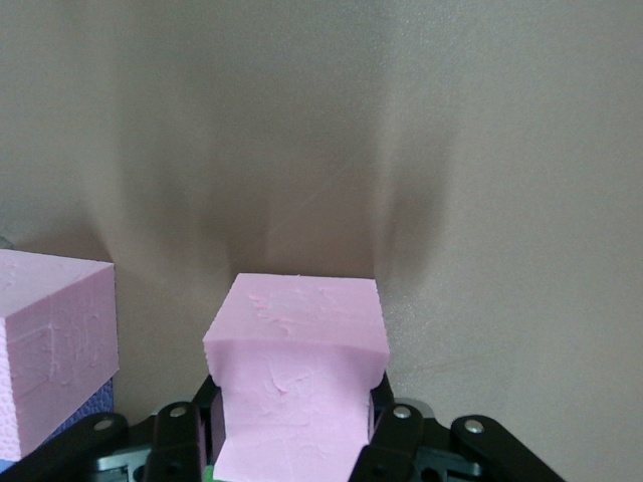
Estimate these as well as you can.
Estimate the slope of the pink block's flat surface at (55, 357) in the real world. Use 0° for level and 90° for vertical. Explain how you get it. Normal (right, down, forward): (0.99, 0.10, -0.07)
Up: (-0.09, 0.23, -0.97)
Result: 90 degrees
